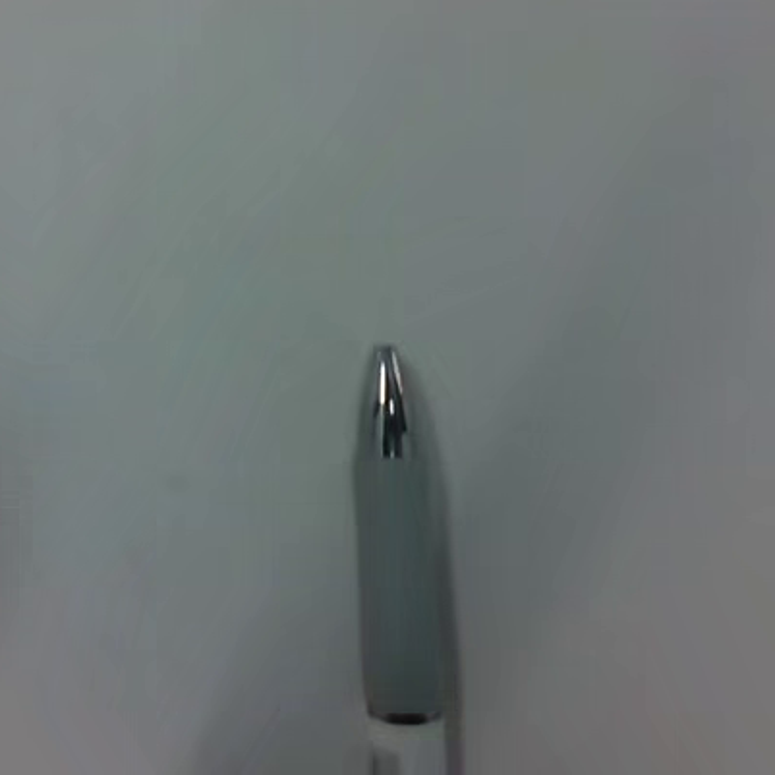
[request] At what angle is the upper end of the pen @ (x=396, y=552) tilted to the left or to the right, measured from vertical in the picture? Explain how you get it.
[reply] Ends: upper (x=382, y=346); lower (x=412, y=774)
Result: To the left by 4 degrees.
